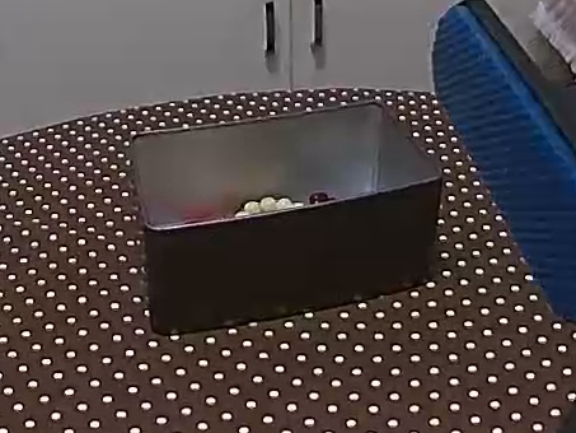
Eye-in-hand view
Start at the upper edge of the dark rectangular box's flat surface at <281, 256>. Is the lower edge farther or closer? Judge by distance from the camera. farther
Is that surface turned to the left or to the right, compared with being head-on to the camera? to the right
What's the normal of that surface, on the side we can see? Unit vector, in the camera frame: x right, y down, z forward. x=0.17, y=0.56, z=-0.81
